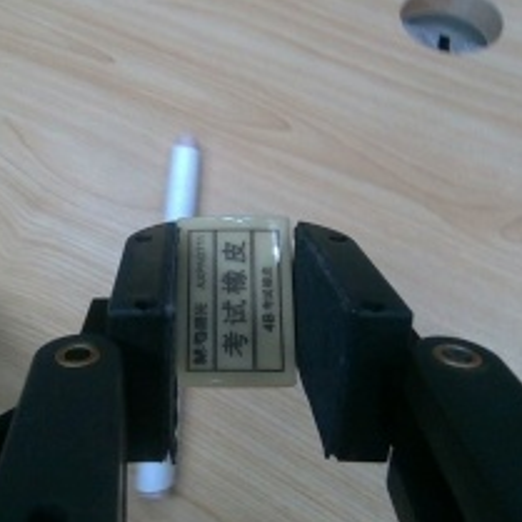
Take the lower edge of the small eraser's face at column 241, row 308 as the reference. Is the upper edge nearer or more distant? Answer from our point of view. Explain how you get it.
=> Normal (right, down, forward): (0.16, -0.26, -0.95)
Result: More distant
